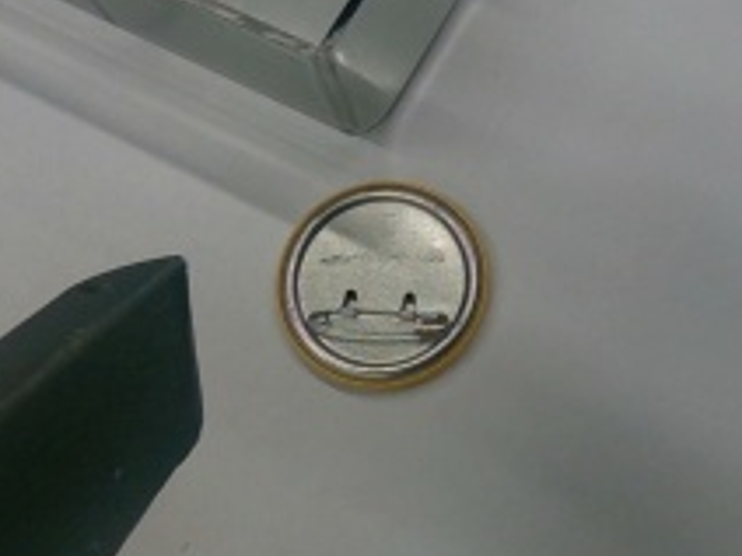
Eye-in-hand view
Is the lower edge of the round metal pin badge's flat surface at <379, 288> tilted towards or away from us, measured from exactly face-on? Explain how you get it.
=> Normal (right, down, forward): (-0.15, -0.27, -0.95)
Result: towards
